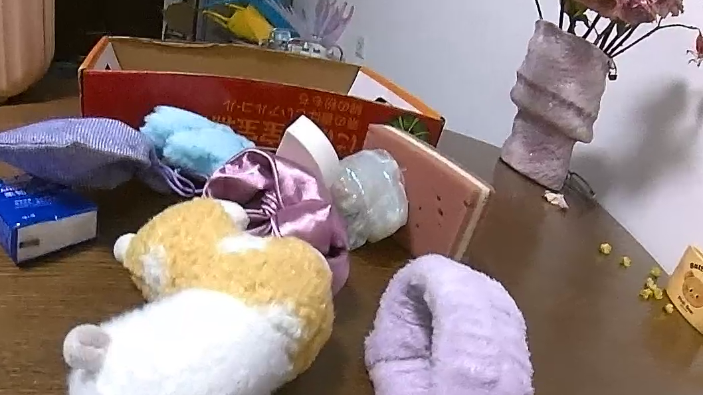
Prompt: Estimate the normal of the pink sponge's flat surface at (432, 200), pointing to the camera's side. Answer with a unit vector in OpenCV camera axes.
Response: [-0.70, 0.07, -0.71]

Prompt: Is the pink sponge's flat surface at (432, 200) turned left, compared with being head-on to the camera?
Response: yes

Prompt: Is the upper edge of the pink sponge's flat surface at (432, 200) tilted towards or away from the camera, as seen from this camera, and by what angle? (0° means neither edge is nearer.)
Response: 4° towards

